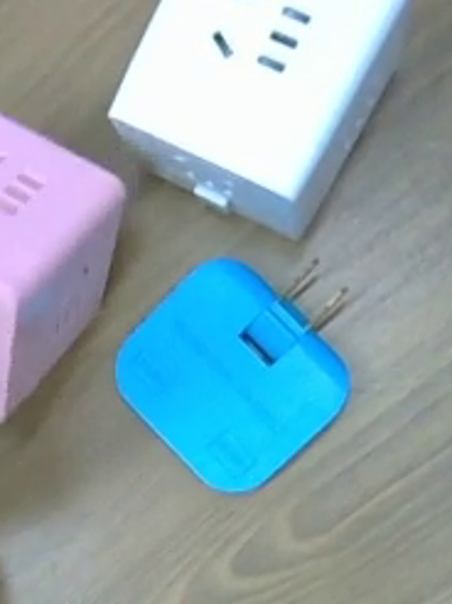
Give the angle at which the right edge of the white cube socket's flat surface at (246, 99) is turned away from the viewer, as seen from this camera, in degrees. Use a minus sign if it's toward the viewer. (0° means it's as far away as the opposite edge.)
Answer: -5
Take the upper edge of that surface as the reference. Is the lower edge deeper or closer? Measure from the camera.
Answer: closer
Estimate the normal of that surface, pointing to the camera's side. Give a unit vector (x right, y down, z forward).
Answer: x=-0.09, y=-0.17, z=-0.98
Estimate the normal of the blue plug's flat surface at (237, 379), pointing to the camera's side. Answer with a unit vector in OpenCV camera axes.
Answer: x=-0.10, y=-0.15, z=-0.98
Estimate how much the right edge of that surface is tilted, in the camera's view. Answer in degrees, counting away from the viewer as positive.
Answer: -5
